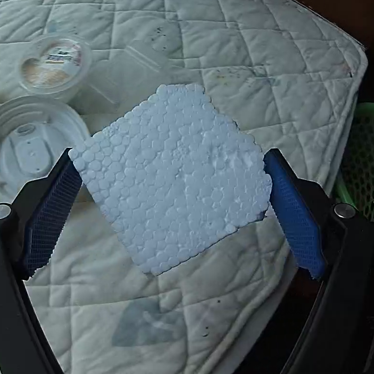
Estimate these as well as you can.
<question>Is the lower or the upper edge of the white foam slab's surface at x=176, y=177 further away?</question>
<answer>upper</answer>
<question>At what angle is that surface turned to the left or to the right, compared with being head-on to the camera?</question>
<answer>4 deg right</answer>
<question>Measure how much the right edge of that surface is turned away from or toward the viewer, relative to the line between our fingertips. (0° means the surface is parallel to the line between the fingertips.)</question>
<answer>2 deg away</answer>
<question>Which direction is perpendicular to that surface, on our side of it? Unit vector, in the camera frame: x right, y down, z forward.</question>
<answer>x=0.10, y=-0.20, z=-0.97</answer>
